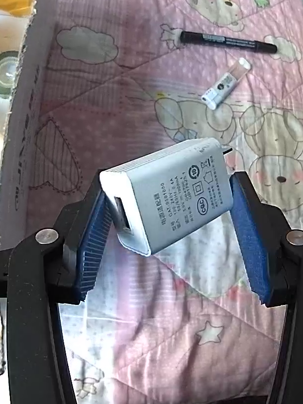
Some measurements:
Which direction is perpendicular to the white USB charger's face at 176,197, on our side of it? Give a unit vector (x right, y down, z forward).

x=0.52, y=0.06, z=-0.85

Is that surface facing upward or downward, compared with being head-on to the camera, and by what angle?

3° down

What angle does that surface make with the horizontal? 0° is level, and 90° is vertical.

19°

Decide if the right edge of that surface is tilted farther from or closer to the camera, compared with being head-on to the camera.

Farther

